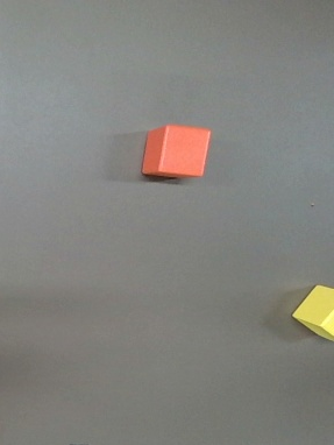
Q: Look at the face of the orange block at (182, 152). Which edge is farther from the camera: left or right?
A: right
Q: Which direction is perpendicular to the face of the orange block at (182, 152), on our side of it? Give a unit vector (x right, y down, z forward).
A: (0.43, 0.12, -0.89)
